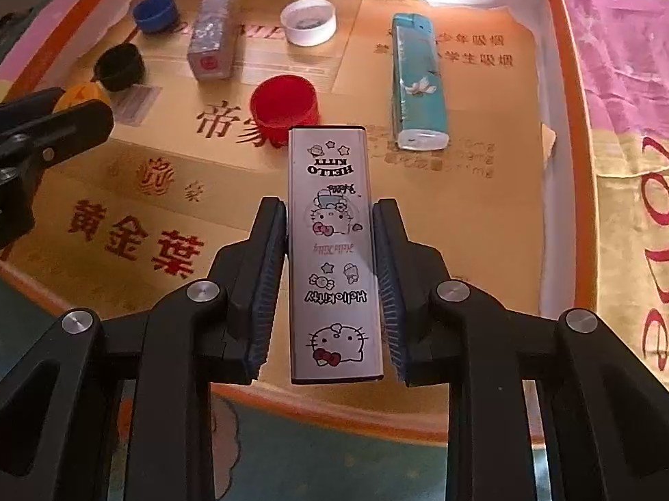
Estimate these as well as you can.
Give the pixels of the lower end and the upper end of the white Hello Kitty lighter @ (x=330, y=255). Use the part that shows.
(x=335, y=382) and (x=326, y=126)
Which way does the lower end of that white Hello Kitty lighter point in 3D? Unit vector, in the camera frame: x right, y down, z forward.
[0.04, 0.98, -0.21]
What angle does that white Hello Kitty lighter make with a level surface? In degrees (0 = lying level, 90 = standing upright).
8°
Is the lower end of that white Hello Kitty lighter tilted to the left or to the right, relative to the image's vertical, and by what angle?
2° right
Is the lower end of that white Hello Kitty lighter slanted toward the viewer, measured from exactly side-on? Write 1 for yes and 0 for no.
1
